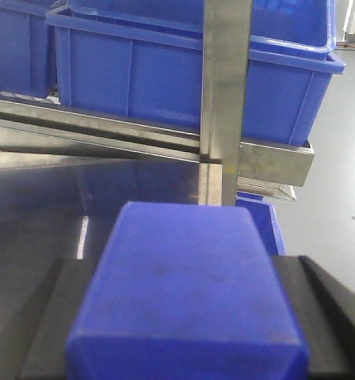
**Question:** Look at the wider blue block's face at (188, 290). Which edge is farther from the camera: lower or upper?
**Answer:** the upper edge

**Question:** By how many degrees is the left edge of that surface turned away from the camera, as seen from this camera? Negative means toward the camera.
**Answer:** -1

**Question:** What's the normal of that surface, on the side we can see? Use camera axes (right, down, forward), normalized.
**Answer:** x=0.00, y=-0.91, z=-0.42

